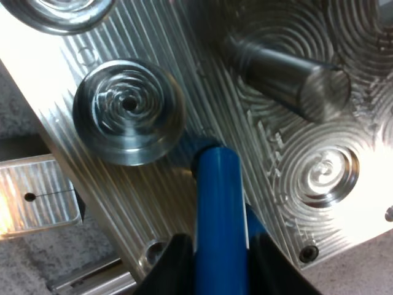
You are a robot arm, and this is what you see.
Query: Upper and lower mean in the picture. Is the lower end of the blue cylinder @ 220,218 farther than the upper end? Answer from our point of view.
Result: no
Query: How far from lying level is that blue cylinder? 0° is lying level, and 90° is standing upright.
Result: 71°
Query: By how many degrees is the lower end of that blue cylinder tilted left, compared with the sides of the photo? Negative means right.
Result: -1
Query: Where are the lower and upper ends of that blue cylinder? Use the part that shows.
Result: 222,294 and 219,147
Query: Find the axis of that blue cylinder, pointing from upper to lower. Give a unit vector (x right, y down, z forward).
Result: [-0.04, 0.58, -0.82]
